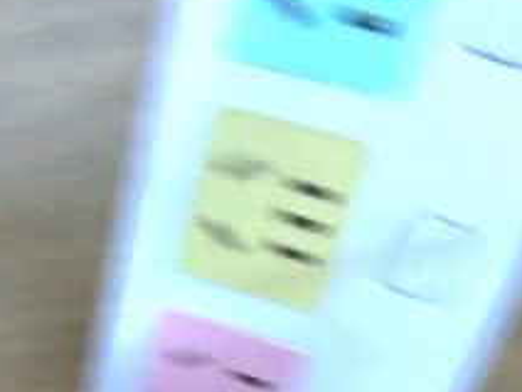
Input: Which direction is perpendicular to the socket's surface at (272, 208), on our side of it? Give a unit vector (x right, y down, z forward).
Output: [-0.21, 0.24, -0.95]
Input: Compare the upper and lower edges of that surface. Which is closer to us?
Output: The upper edge
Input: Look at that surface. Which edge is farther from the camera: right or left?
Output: The left edge
